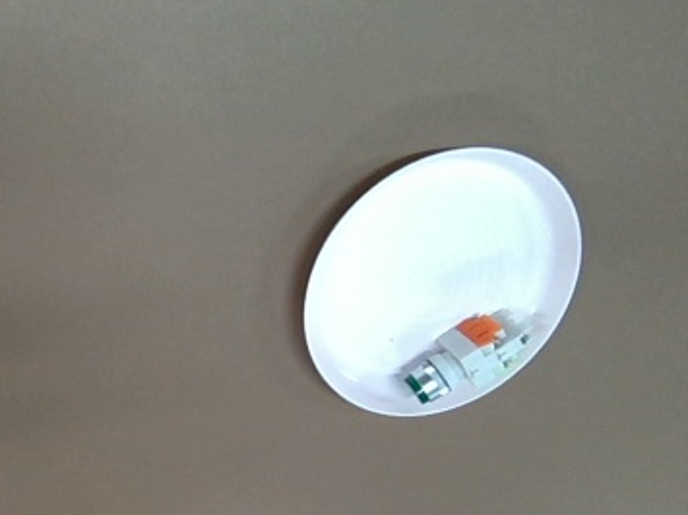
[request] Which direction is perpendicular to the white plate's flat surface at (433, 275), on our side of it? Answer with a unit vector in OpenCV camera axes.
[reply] [0.36, 0.30, -0.88]
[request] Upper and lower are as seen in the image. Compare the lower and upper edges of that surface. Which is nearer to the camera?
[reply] The upper edge.
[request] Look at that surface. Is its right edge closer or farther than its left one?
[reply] Farther.
